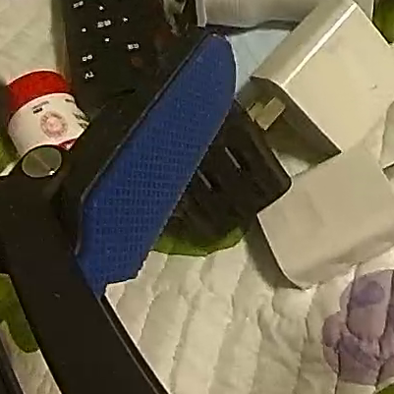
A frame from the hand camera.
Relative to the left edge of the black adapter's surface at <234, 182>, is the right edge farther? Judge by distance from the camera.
yes
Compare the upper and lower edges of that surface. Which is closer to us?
the upper edge
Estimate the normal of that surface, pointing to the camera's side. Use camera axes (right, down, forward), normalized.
(0.21, 0.46, -0.86)
